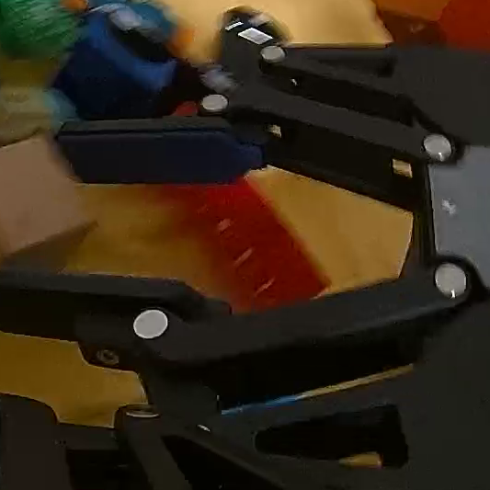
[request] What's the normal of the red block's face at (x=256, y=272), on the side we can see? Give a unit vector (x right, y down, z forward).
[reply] (-0.04, 0.22, -0.97)
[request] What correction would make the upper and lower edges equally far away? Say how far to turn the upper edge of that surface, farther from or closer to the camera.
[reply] Turn it farther from the camera by 15°.
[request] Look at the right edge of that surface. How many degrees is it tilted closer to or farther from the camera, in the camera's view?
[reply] Closer to the camera by 1°.
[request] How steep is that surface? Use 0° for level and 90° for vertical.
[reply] 60°.
